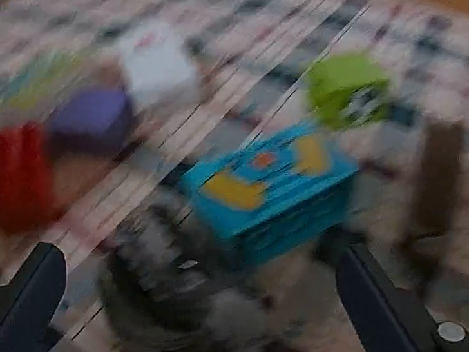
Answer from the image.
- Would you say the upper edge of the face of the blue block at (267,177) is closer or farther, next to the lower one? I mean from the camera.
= Farther
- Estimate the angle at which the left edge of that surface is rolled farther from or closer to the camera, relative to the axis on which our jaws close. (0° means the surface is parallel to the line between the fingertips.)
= 6 degrees farther
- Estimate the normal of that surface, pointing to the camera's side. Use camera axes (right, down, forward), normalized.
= x=-0.03, y=-0.68, z=-0.73
